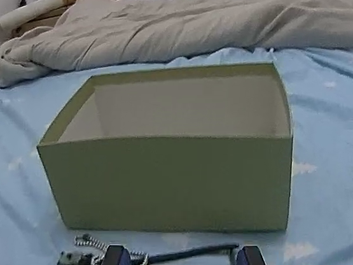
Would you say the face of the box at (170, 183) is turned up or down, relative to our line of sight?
down
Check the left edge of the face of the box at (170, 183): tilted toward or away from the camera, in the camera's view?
away
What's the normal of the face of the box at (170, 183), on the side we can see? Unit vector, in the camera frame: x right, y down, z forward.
(-0.15, 0.47, -0.87)
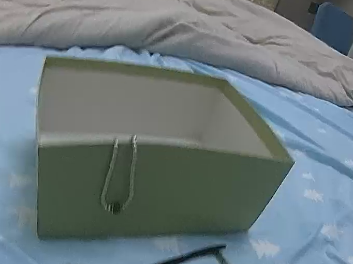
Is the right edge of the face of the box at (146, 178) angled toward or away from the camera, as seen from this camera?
away
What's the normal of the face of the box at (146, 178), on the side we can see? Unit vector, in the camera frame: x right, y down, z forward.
(0.30, 0.53, -0.79)
